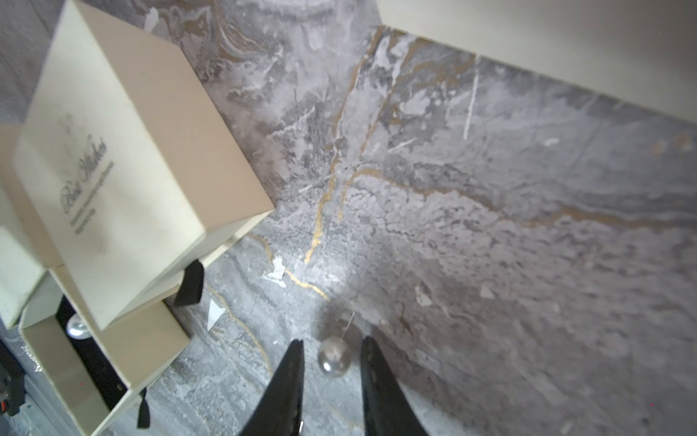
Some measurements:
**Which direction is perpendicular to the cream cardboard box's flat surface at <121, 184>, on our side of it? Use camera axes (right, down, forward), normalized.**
[-0.30, 0.18, -0.94]

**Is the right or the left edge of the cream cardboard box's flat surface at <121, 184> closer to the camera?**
the right edge

